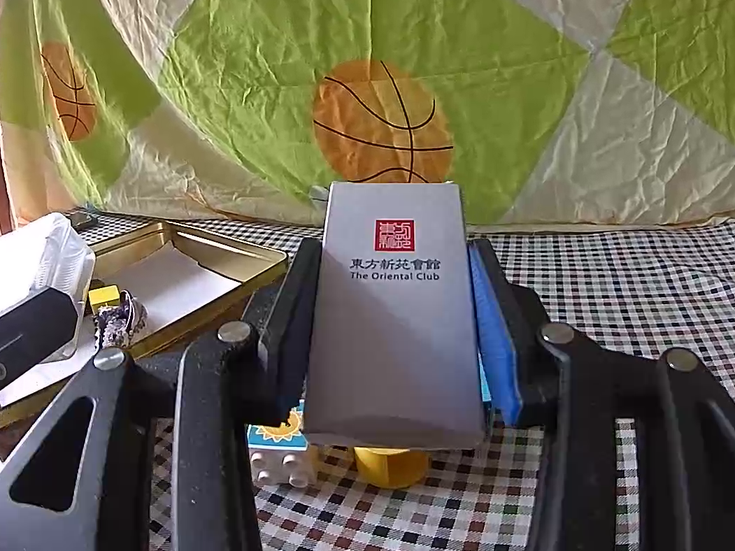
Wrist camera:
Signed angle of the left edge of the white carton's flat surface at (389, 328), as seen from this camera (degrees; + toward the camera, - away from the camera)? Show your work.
Normal (right, down, forward): [-0.05, -0.45, -0.89]
Result: -1
